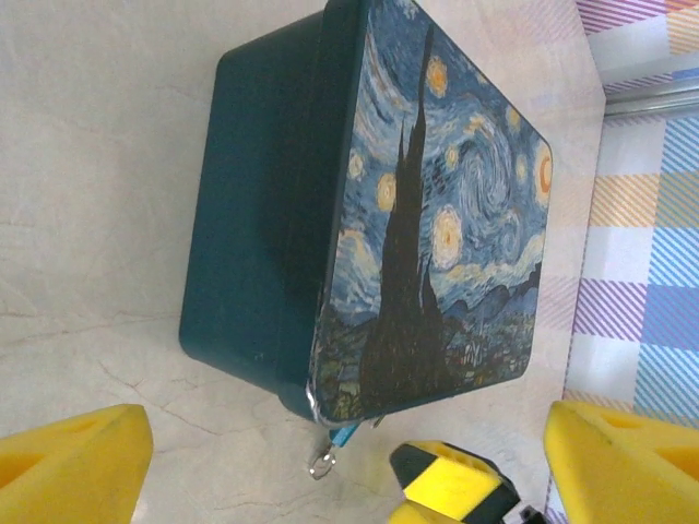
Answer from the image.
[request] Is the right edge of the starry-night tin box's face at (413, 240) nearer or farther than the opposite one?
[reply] farther
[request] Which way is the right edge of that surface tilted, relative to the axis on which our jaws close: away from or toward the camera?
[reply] away
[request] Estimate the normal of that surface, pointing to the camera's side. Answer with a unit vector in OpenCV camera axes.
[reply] [0.76, 0.08, -0.65]
